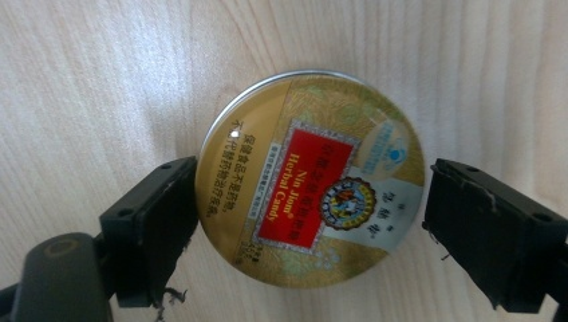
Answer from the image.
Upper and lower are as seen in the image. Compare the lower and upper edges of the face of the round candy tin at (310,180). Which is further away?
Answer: lower
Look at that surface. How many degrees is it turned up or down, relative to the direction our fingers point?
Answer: 0°
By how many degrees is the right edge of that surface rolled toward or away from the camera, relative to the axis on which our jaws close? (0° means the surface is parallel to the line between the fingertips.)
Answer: 3° away
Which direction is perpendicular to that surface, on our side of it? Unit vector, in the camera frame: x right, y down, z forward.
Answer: [0.06, 0.32, -0.95]
